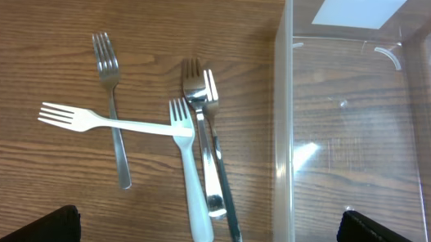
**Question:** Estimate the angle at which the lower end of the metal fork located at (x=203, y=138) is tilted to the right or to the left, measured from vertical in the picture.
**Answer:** 10 degrees to the right

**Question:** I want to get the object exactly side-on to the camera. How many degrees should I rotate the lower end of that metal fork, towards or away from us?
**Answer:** turn it 9 degrees away from us

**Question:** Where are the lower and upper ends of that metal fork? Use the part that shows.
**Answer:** (x=217, y=219) and (x=189, y=59)

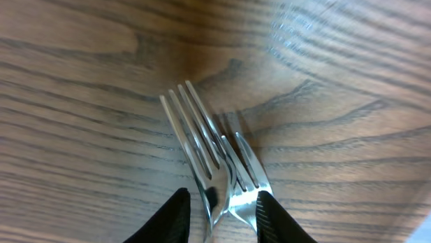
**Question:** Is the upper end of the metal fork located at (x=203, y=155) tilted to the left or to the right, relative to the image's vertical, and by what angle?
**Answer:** 18 degrees to the left

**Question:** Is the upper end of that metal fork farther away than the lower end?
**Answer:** no

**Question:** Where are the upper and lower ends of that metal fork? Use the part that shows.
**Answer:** (x=179, y=83) and (x=229, y=231)

